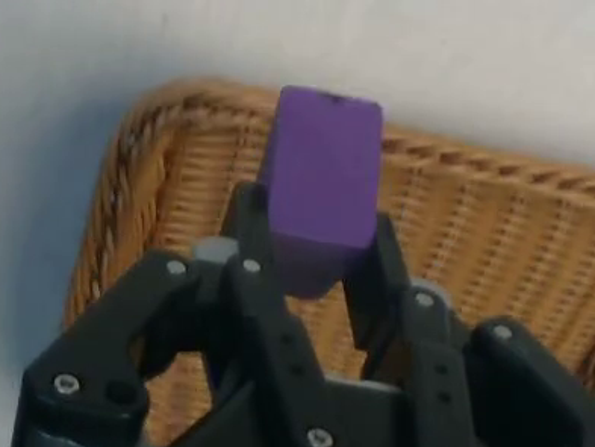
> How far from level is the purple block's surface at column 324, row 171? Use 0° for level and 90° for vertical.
59°
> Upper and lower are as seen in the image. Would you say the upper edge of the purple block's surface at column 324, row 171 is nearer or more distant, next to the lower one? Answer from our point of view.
more distant
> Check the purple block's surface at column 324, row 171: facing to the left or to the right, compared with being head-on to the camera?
to the right
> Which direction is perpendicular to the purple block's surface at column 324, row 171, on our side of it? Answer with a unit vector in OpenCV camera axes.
(0.24, -0.51, -0.83)
